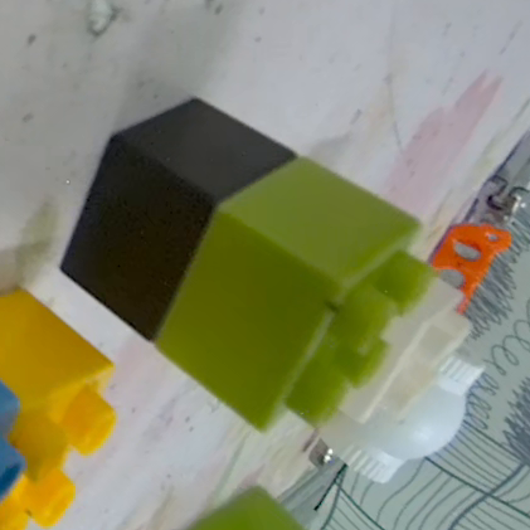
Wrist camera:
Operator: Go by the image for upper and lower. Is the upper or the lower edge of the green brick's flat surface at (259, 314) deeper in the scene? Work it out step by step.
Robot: Normal (right, down, forward): (-0.42, 0.30, -0.86)
Result: the lower edge
